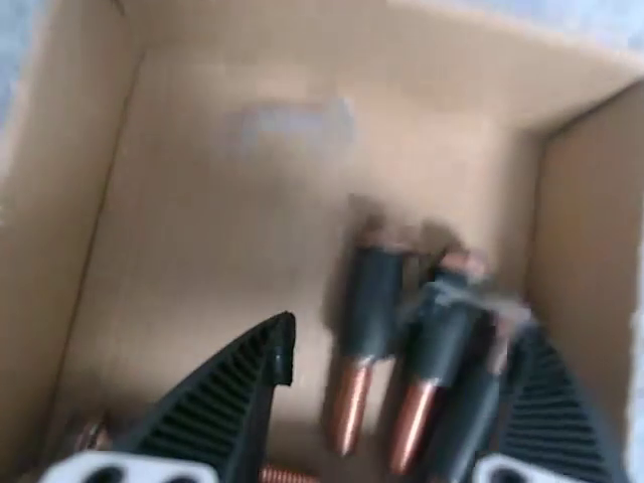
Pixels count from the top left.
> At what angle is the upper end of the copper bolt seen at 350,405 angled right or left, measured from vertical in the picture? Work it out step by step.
Ends: upper 359,358; lower 340,455
Result: right by 11°
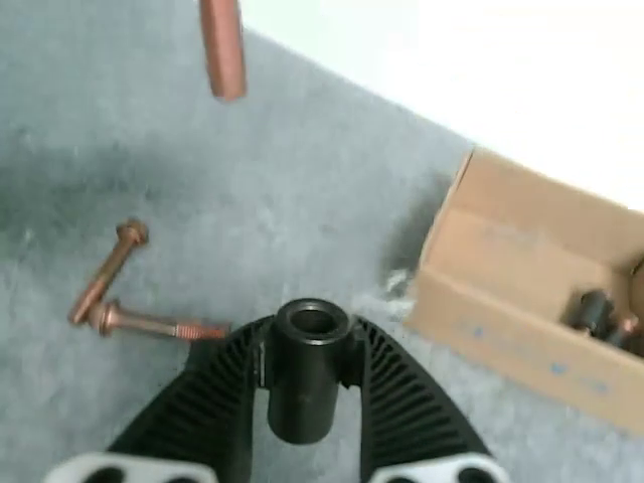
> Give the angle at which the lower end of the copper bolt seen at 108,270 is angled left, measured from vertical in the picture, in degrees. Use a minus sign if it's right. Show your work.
Ends: lower 72,323; upper 141,222
Result: 34
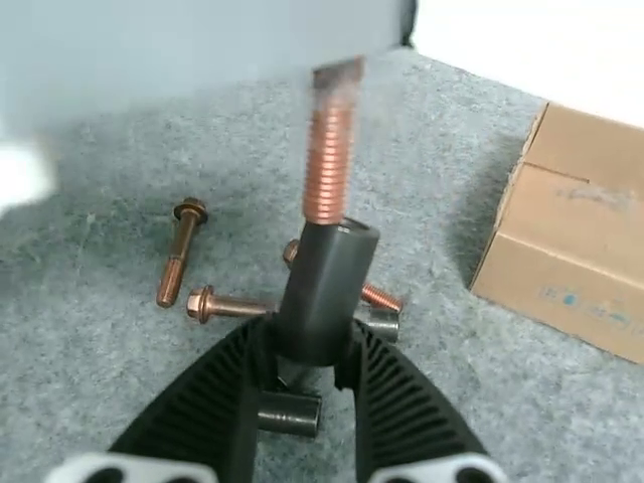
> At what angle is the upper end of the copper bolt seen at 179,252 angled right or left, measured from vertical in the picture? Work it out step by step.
Ends: upper 195,198; lower 163,307
Result: right by 16°
